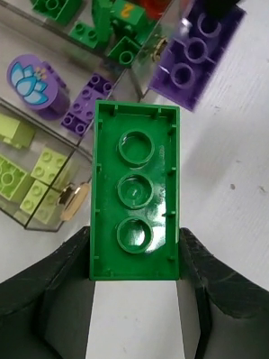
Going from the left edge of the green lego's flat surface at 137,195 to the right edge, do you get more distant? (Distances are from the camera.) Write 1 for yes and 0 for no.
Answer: 1
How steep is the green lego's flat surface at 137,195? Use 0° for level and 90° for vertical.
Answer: 20 degrees
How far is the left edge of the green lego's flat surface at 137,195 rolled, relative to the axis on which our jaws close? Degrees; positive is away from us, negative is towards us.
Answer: -12
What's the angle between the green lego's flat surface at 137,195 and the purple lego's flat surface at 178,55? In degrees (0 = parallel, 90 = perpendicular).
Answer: 25 degrees
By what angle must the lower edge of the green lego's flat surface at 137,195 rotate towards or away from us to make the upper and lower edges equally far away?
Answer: turn it away from us by 9 degrees
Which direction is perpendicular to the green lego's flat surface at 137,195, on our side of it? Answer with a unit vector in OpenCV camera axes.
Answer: x=0.16, y=-0.20, z=-0.97
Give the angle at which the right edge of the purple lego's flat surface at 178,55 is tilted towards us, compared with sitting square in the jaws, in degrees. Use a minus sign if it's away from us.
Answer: -3
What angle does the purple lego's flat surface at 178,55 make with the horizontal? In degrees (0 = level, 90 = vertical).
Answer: 25 degrees
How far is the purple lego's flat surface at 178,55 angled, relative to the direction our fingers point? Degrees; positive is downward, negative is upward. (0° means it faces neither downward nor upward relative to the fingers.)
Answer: -37
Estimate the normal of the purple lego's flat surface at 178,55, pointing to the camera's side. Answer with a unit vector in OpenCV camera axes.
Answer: x=0.01, y=0.20, z=-0.98
